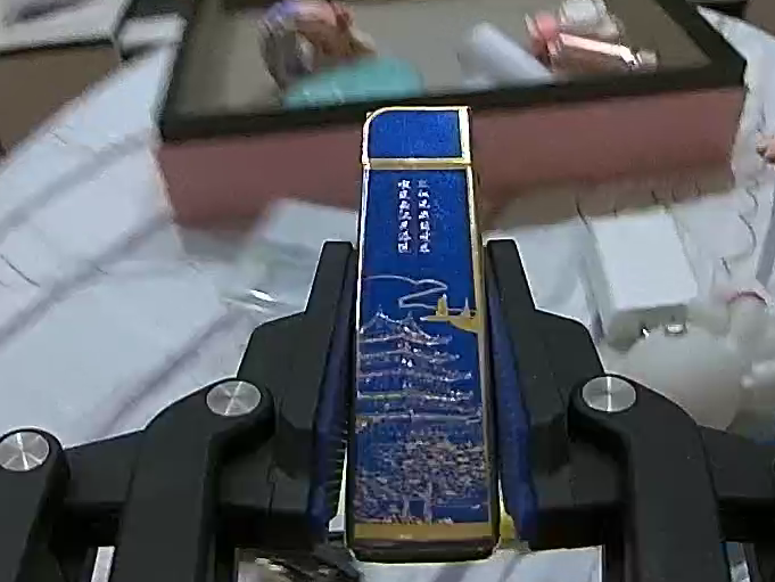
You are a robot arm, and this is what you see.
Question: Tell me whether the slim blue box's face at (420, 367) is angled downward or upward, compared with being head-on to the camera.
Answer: Up.

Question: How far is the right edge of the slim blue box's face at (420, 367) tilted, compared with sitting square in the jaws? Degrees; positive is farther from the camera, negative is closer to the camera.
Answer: 0

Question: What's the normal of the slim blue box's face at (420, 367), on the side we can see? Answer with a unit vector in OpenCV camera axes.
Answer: [-0.02, -0.53, -0.85]

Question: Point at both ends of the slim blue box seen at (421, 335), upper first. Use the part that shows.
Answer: (415, 105) and (426, 562)

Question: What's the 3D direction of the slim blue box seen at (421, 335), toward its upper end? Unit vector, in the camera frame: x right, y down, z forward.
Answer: [0.01, -0.85, 0.53]

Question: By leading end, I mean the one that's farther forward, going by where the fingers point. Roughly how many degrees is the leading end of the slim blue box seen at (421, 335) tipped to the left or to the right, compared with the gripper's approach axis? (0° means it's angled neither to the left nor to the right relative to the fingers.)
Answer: 0°.

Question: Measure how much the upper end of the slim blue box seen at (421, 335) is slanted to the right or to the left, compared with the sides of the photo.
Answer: Left by 1°.

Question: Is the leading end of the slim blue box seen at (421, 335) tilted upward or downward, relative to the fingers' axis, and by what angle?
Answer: Up by 26°.

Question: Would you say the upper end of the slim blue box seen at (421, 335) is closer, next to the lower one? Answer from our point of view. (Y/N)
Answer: N

